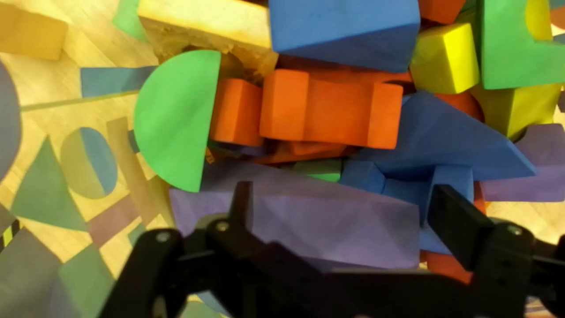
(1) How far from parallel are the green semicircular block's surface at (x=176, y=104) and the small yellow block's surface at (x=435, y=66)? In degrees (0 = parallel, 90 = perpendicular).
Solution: 81°
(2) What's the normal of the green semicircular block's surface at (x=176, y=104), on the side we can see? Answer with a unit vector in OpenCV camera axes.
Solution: [0.03, 0.02, -1.00]
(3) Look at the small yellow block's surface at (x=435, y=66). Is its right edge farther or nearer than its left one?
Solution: nearer
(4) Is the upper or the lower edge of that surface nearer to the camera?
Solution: the upper edge
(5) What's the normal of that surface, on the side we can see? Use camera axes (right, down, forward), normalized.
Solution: [-0.87, 0.46, -0.17]
